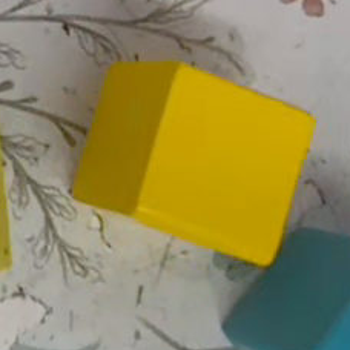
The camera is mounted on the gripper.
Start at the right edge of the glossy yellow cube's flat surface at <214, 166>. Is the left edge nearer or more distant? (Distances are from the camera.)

nearer

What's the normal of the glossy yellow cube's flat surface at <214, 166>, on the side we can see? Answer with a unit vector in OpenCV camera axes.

x=0.44, y=0.09, z=-0.89

